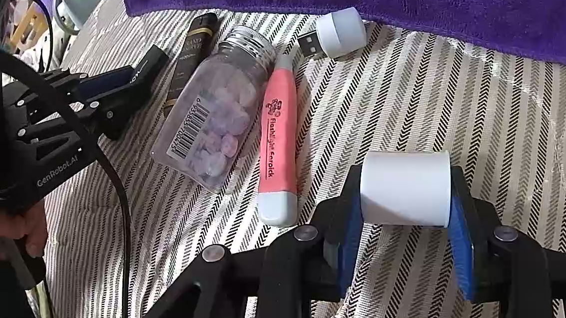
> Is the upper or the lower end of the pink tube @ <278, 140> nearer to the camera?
lower
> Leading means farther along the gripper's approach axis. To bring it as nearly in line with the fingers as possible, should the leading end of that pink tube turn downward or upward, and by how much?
turn it 44° down
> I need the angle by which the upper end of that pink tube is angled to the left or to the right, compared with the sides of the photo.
2° right
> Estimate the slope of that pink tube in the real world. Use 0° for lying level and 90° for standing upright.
1°
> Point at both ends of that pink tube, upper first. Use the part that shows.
<284, 55> and <278, 225>
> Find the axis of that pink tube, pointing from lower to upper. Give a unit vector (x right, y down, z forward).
(0.03, -0.94, 0.35)
